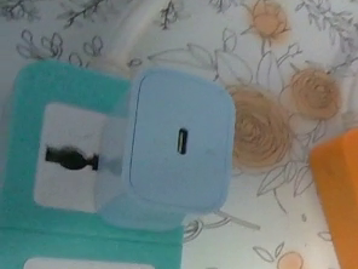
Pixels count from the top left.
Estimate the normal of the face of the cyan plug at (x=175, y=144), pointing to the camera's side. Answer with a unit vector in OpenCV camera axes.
x=0.26, y=-0.23, z=-0.94
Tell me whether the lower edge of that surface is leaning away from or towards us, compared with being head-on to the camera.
towards us
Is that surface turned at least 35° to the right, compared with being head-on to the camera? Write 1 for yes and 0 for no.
0
